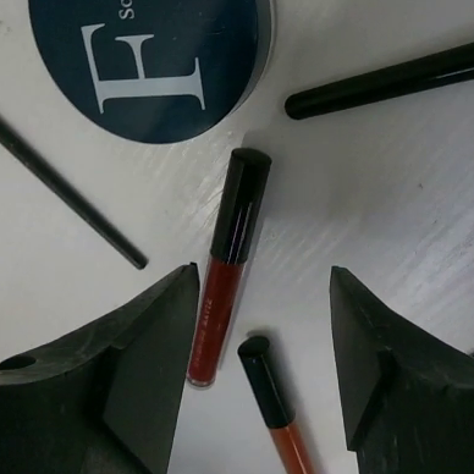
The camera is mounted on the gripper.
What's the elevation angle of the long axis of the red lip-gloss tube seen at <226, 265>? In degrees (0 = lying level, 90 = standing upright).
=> 0 degrees
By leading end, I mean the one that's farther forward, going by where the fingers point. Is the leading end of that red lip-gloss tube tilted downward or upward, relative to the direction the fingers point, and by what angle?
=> 68 degrees up
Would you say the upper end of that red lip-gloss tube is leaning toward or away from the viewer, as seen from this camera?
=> Toward
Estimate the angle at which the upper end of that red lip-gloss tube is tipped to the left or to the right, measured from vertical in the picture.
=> 13 degrees right
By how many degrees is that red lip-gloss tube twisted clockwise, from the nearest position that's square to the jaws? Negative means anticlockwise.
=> 15
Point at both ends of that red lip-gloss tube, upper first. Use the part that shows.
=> <252, 149> and <198, 387>
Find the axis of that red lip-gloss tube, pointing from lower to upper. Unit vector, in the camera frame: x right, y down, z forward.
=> (0.19, -0.84, -0.51)
